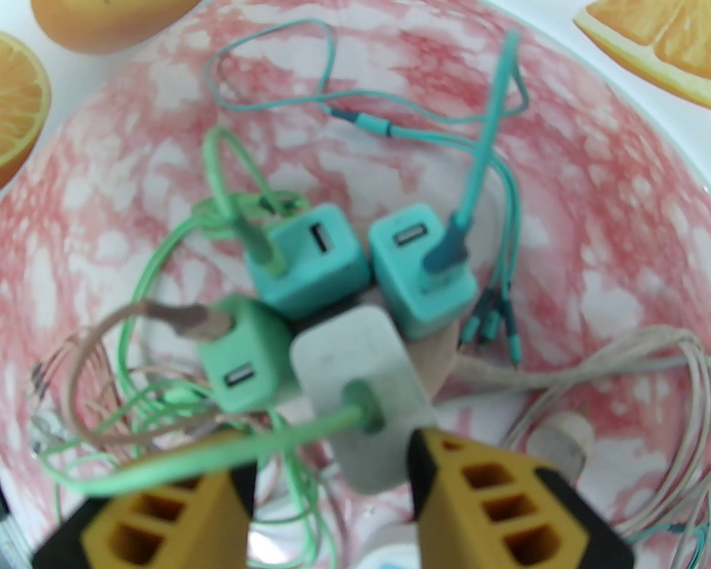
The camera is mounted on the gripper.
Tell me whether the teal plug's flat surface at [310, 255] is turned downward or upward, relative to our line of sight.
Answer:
up
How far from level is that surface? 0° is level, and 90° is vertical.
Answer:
1 degree
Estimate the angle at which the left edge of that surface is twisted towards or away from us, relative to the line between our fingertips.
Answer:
away by 9 degrees
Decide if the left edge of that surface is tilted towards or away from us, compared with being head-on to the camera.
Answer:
away
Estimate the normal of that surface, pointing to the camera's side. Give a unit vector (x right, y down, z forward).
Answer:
[-0.10, -0.27, -0.96]
